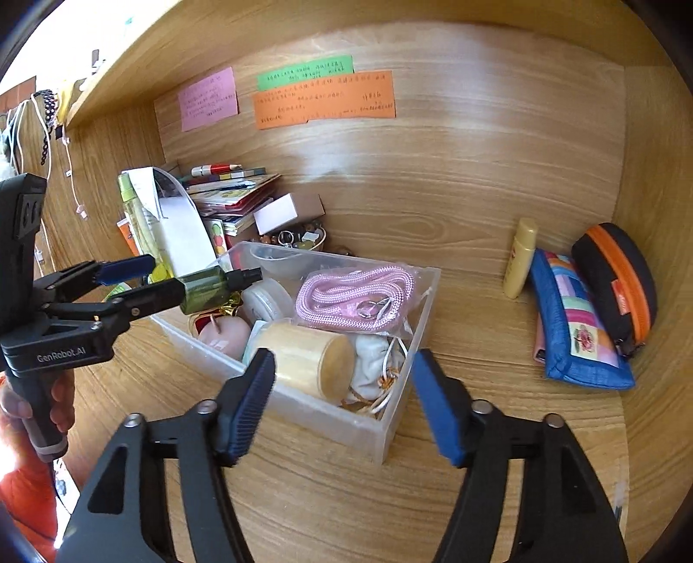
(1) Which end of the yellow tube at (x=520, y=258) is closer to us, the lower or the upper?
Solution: upper
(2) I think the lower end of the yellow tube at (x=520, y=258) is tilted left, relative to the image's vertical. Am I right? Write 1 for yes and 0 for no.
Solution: 1
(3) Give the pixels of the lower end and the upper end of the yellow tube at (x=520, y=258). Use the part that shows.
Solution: (x=508, y=299) and (x=529, y=218)
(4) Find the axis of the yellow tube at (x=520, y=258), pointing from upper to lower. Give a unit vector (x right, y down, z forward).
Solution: [0.11, 0.81, 0.57]
